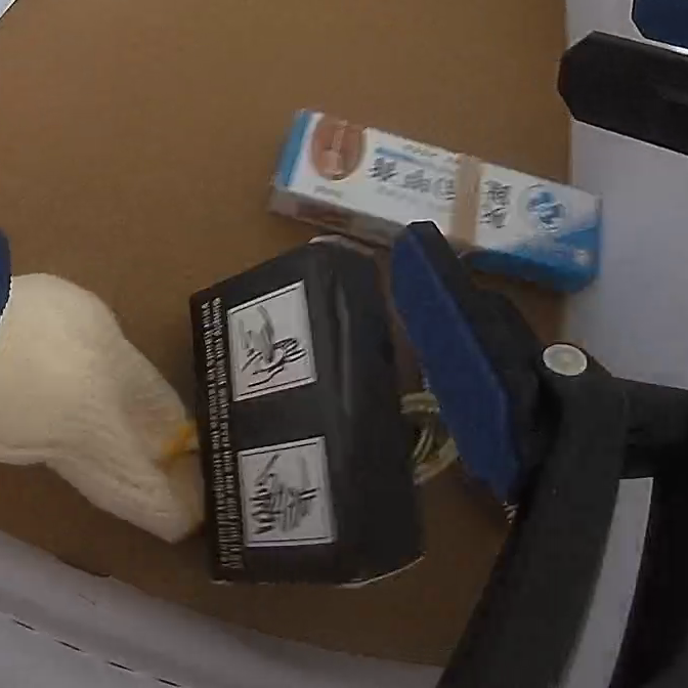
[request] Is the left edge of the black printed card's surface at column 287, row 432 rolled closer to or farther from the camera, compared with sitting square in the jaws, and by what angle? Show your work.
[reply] Normal (right, down, forward): x=-0.57, y=-0.05, z=-0.82
Line between the fingertips: x=0.97, y=-0.05, z=0.24
Result: Farther by 49°.
